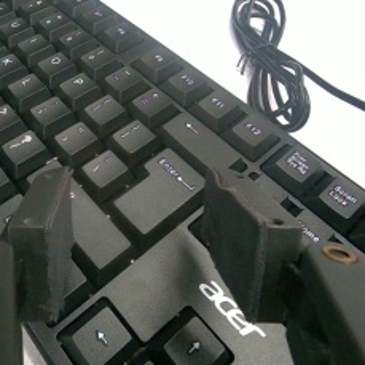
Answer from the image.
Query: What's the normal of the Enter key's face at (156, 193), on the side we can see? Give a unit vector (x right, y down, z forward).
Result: x=0.20, y=-0.51, z=-0.84
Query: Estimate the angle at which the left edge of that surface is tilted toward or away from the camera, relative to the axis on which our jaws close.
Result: 0 deg
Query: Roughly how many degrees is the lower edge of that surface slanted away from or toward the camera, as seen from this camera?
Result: toward the camera by 29 deg
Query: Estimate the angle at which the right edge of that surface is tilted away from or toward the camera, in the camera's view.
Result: away from the camera by 9 deg
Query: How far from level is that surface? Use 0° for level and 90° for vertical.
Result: 3 deg
